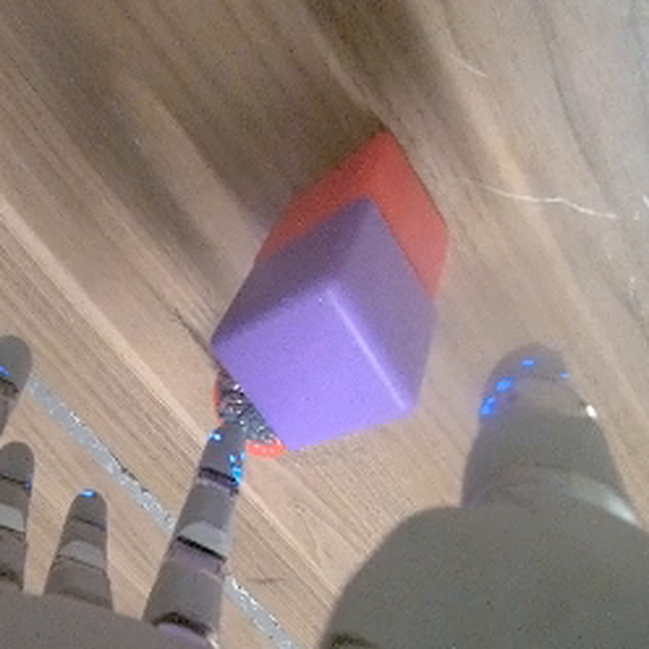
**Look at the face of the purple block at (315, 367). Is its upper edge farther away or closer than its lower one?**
Closer.

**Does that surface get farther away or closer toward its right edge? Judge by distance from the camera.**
Closer.

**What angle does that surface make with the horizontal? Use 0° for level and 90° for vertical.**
3 deg.

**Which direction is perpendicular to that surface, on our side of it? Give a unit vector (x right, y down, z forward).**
[-0.21, 0.59, -0.78]

